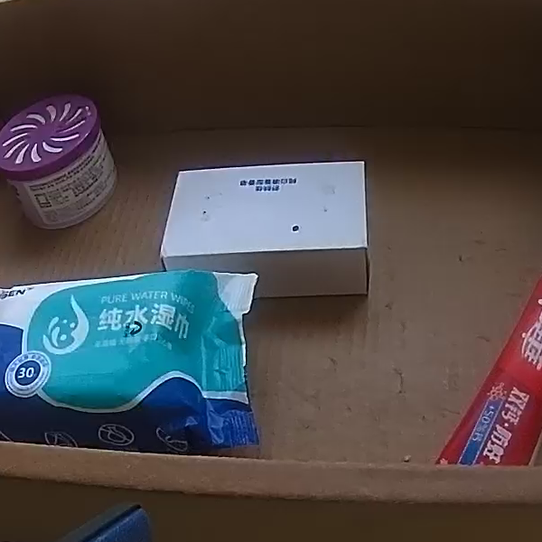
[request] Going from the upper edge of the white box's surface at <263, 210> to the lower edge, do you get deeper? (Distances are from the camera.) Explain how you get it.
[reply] Normal (right, down, forward): x=-0.14, y=-0.62, z=-0.77
Result: No
